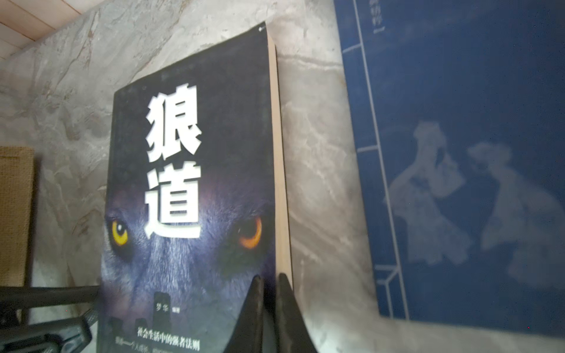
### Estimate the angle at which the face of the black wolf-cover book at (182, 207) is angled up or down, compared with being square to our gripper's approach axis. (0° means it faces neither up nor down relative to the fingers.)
34 degrees up

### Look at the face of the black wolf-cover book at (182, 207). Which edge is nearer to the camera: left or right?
the right edge

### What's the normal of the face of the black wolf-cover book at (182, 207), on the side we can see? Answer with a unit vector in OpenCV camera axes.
(-0.34, -0.11, -0.93)

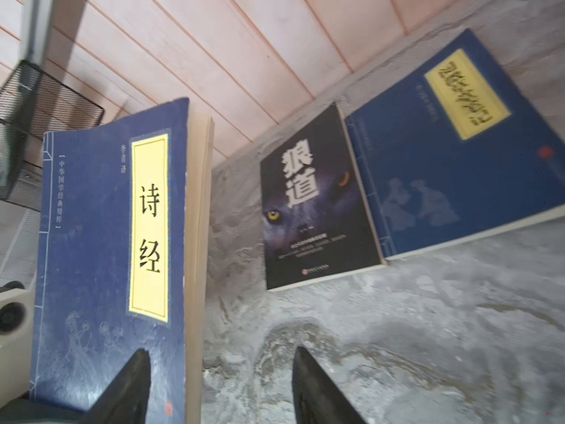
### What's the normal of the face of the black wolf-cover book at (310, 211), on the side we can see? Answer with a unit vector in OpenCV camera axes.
(-0.64, -0.33, -0.69)

